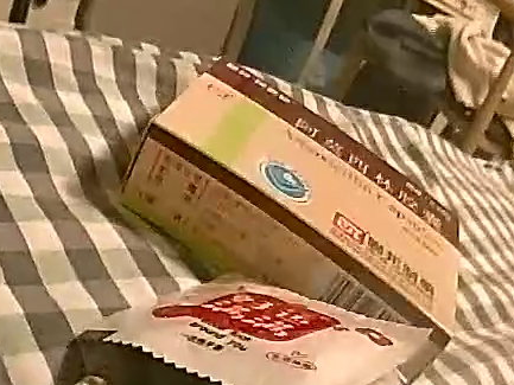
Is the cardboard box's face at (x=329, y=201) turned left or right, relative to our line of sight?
right
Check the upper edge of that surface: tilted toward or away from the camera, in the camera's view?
away
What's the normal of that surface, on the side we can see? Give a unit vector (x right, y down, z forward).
[0.45, -0.74, -0.50]
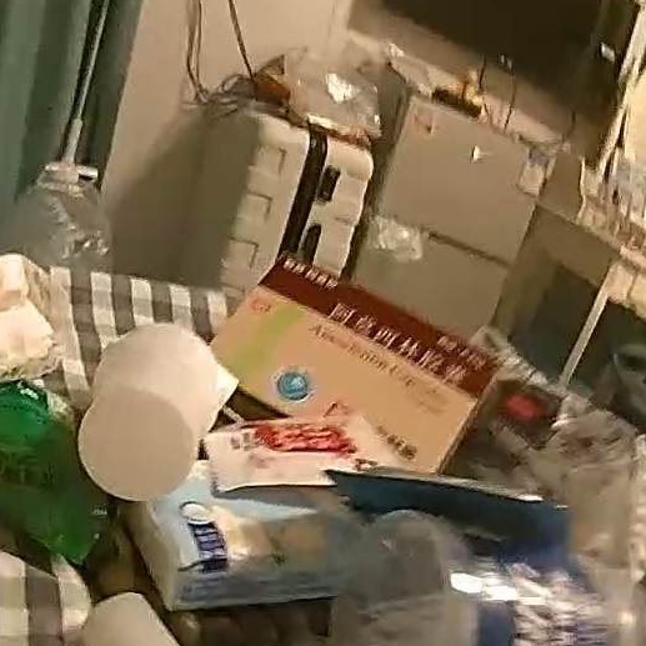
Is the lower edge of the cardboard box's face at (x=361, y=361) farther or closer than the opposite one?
closer
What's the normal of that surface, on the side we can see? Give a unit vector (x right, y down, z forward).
[0.03, -0.62, -0.79]
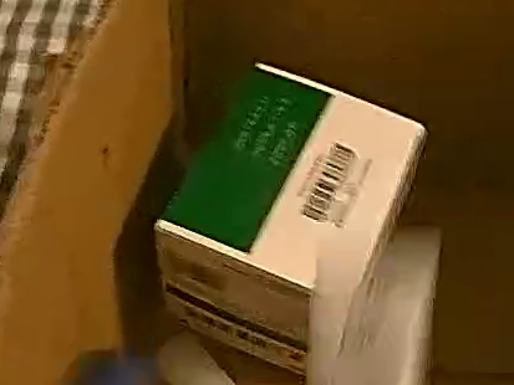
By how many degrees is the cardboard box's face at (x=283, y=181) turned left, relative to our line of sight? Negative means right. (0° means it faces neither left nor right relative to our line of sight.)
-6
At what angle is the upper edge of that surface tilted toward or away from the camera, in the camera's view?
34 deg away
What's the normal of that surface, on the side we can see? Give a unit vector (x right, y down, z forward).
[0.06, -0.54, -0.84]
